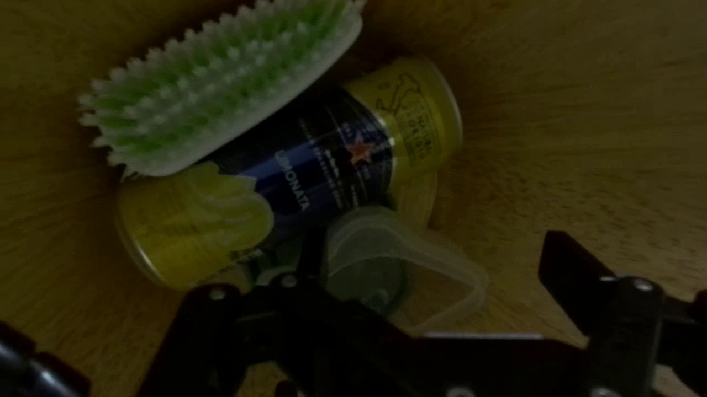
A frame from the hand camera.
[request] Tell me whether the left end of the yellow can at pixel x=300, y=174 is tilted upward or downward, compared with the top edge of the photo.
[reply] Downward.
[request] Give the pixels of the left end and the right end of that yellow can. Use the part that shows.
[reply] x=135, y=261 and x=451, y=93
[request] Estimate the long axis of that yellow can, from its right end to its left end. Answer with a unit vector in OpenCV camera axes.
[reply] (-0.88, 0.48, -0.08)
